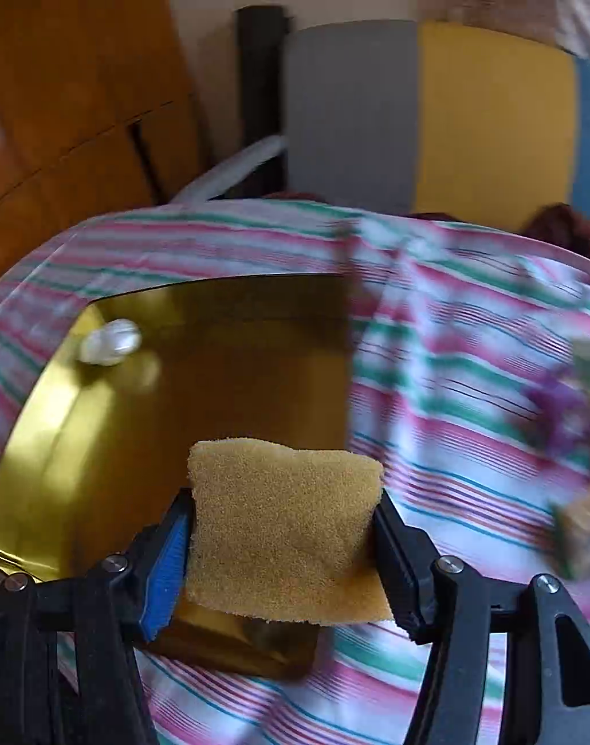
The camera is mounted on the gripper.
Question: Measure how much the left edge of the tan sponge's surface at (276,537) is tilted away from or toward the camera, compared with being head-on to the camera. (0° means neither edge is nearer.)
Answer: 2 degrees away.

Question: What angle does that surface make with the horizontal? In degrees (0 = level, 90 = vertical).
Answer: 19 degrees.

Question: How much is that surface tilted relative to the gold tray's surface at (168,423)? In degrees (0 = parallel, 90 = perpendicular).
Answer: 18 degrees.

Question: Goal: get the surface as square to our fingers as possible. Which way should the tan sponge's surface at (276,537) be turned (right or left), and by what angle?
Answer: Turn it 2 degrees right.

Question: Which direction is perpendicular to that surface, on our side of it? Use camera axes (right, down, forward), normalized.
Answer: x=0.01, y=-0.36, z=-0.93

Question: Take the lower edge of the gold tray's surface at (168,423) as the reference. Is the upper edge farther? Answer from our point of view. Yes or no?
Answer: Yes.

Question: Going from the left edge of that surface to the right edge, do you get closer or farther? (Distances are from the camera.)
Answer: Closer.

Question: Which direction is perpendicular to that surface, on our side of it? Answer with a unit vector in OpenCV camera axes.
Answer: x=-0.13, y=-0.60, z=-0.79

